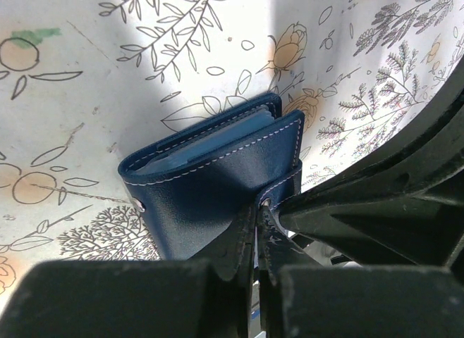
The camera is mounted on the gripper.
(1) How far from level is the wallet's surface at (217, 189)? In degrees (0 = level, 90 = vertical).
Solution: 2°
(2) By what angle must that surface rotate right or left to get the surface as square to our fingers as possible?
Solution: Turn it 34° left
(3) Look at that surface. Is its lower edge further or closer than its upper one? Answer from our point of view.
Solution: Further
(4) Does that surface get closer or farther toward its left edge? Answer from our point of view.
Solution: Closer
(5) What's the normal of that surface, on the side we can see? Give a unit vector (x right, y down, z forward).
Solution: x=0.51, y=0.56, z=-0.66
